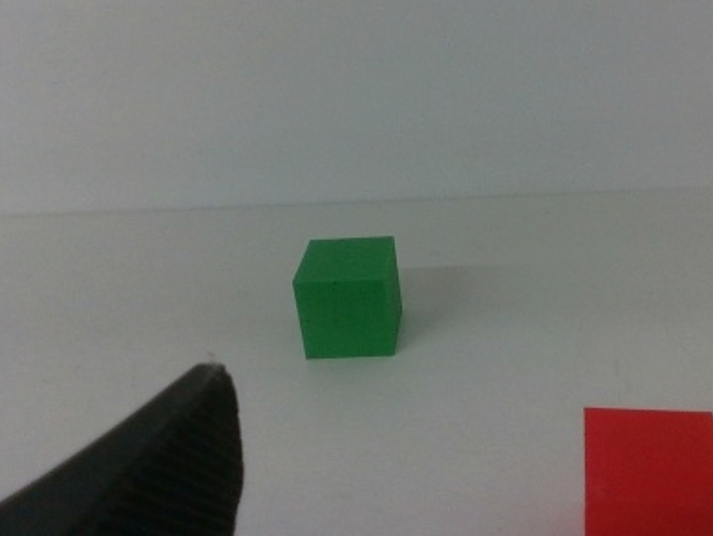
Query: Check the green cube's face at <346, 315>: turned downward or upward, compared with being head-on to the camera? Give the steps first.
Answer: Normal (right, down, forward): (-0.14, 0.49, -0.86)
Result: downward
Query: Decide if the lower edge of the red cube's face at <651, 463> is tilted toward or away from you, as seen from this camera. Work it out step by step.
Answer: Normal (right, down, forward): (-0.09, -0.87, -0.49)
Result: toward me
